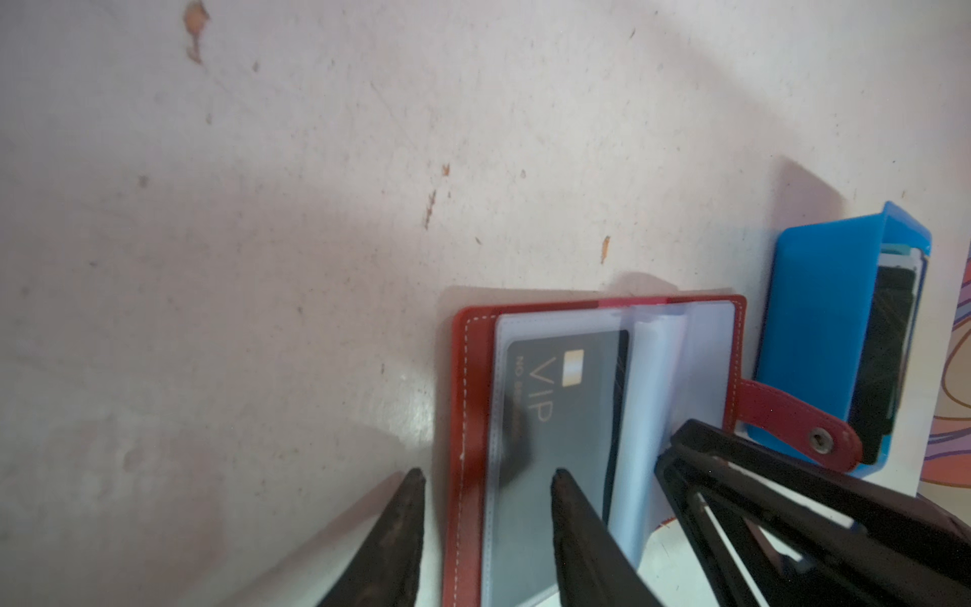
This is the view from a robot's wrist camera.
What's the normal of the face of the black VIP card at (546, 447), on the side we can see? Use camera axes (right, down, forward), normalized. x=0.46, y=0.14, z=-0.87
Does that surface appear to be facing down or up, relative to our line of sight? Down
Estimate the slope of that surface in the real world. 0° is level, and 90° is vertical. 0 deg
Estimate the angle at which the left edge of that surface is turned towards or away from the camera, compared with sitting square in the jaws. Towards the camera by 27 deg
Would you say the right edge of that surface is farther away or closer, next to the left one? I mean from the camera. Farther away
